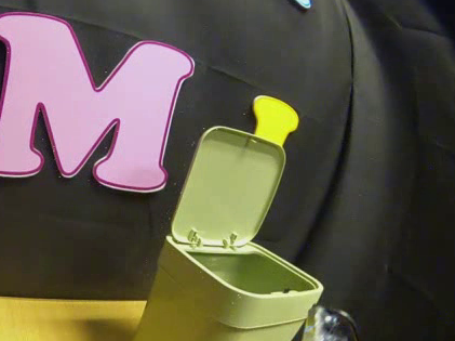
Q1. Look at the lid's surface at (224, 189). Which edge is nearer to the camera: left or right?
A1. The left edge.

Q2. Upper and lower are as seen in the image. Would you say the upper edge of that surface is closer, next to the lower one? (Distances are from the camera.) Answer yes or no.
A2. Yes.

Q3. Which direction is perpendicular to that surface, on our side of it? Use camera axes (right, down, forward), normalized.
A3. [0.62, 0.26, -0.74]

